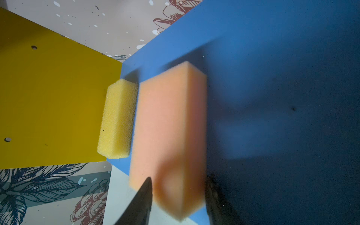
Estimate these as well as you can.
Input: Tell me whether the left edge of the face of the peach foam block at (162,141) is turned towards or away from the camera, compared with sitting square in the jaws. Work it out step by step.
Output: Normal (right, down, forward): [-0.67, -0.16, -0.72]
Line between the fingertips: [1.00, 0.00, 0.01]
Result: away from the camera
